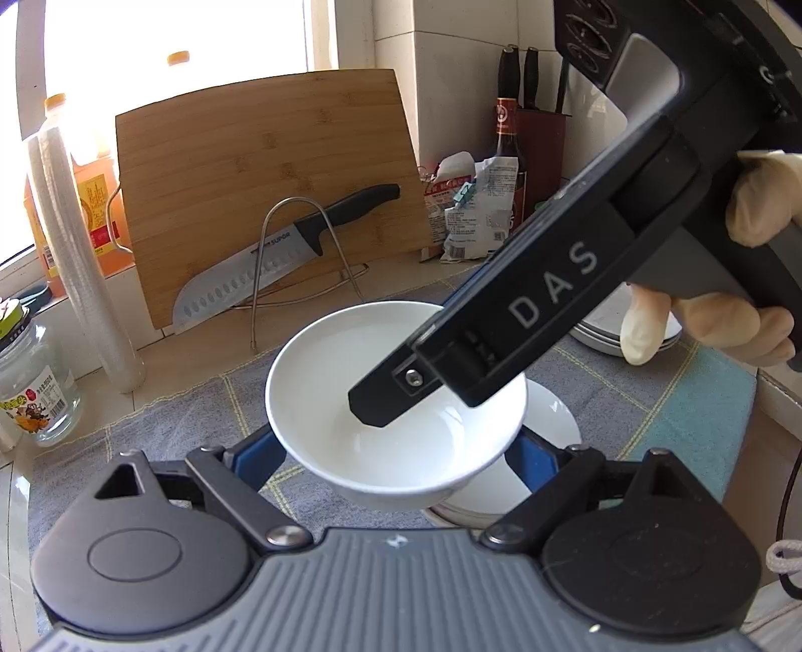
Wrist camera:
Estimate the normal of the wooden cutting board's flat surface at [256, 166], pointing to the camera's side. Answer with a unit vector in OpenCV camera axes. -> (0.45, 0.13, -0.88)
